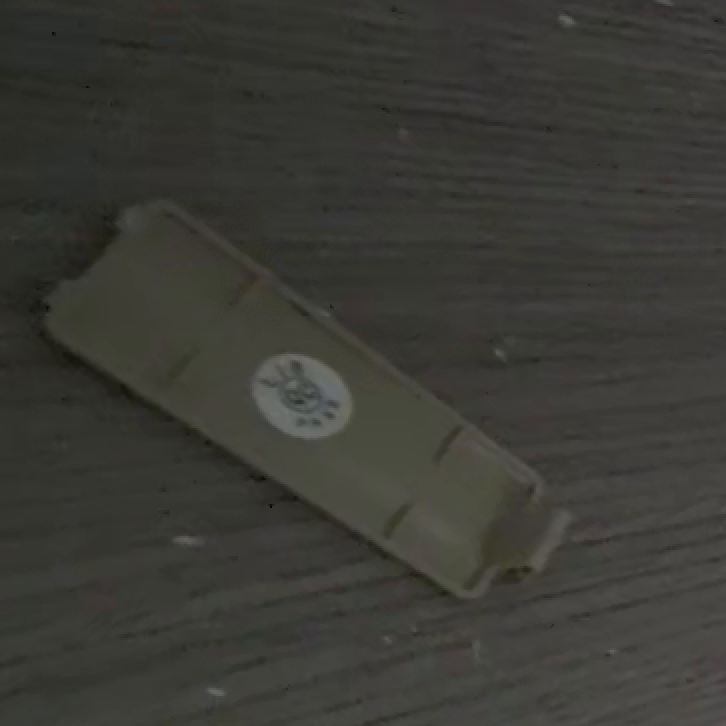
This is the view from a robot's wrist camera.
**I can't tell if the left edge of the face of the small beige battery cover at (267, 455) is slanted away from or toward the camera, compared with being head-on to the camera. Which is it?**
toward

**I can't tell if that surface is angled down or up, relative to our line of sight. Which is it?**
up

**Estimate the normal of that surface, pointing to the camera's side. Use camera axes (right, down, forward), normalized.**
x=0.52, y=-0.19, z=-0.83

